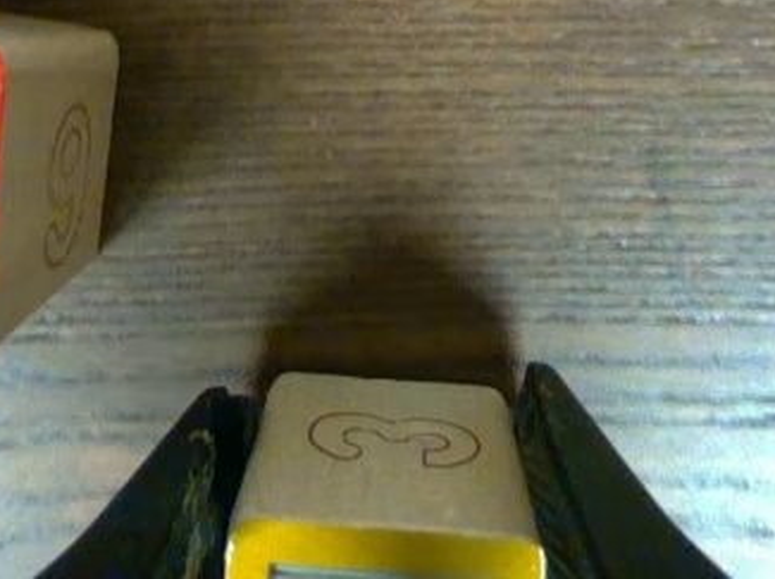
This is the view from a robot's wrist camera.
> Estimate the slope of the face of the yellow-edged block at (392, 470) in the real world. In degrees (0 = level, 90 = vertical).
85°
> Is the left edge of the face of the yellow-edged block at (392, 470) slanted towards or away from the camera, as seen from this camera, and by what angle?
towards the camera by 5°
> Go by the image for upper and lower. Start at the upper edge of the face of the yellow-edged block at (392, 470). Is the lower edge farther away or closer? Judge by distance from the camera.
closer
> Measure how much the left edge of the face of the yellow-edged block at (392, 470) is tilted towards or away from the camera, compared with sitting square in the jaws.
towards the camera by 1°
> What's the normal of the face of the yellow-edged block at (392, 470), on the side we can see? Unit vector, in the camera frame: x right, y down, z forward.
(0.04, -0.90, -0.43)
